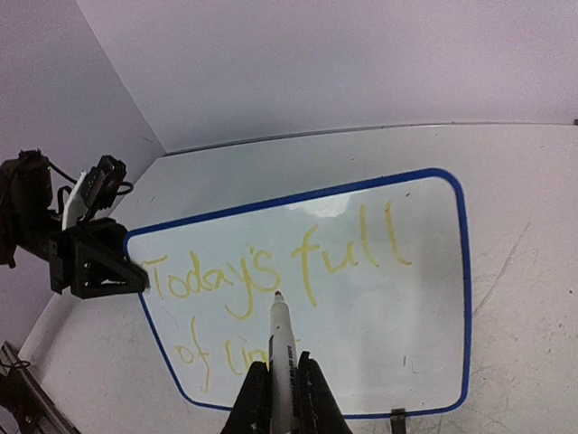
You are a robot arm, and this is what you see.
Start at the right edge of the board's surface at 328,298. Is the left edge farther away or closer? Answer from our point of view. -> Farther away.
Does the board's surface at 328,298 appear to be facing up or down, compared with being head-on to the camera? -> Down.
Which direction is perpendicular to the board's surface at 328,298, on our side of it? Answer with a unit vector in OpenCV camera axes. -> [-0.27, 0.20, -0.94]
